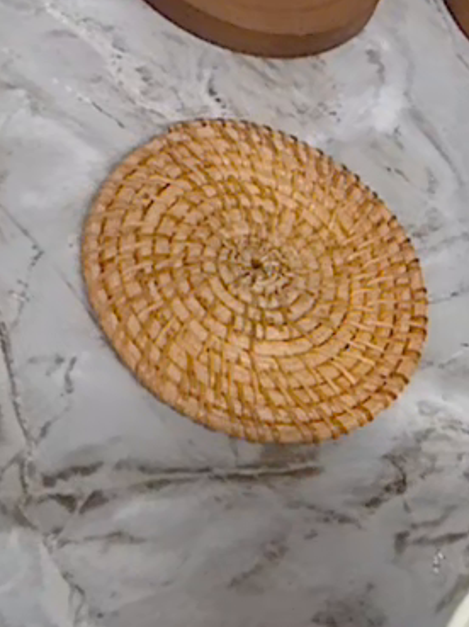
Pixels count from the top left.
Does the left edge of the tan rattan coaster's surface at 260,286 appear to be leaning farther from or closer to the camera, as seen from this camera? Closer to the camera.
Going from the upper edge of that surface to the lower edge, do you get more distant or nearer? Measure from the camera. Nearer.
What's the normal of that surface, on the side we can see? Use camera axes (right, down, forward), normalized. x=0.28, y=-0.52, z=-0.80
